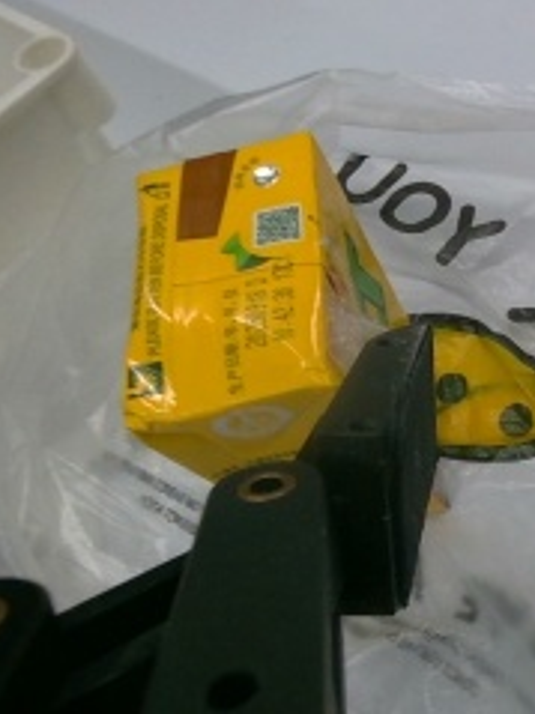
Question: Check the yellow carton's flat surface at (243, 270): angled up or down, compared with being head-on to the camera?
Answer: up

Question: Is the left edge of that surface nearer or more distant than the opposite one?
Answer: more distant

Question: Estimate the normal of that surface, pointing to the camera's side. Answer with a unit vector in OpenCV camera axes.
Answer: x=-0.38, y=-0.44, z=-0.81

